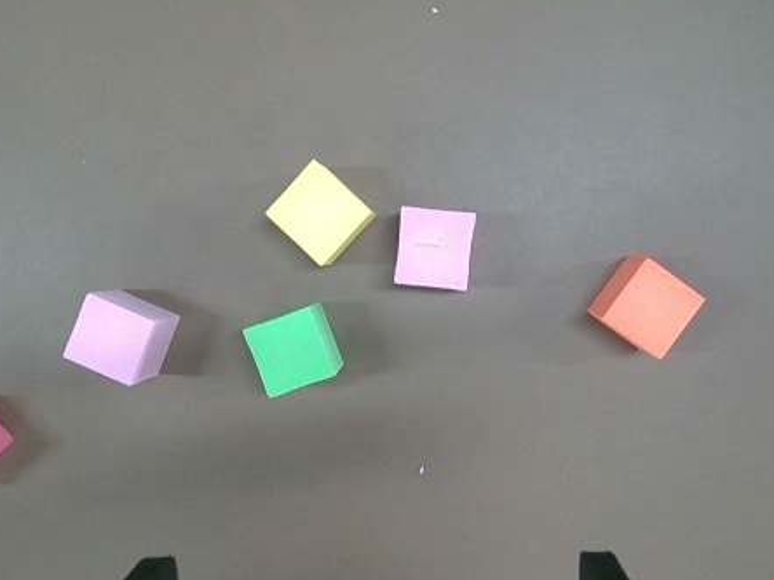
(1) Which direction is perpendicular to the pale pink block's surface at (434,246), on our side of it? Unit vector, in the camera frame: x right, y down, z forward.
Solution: (-0.09, 0.05, -0.99)
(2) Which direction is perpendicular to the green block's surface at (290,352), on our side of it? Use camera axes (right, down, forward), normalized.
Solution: (-0.09, 0.06, -0.99)
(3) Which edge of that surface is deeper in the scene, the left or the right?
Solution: The left edge.
